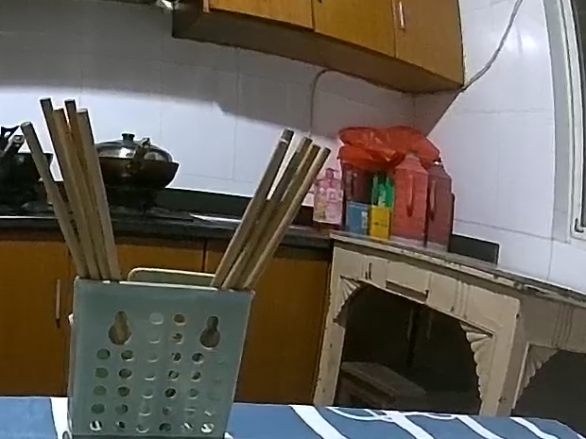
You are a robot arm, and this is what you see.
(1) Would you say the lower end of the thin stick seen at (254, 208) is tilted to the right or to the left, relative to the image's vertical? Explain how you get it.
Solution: Ends: lower (215, 287); upper (291, 130)
Result: left
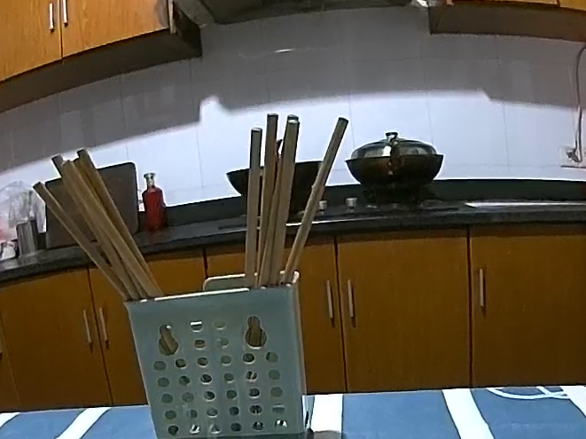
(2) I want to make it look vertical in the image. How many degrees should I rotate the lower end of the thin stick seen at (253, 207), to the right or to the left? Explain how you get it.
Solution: Ends: lower (249, 286); upper (257, 128)
Result: turn it 3° right
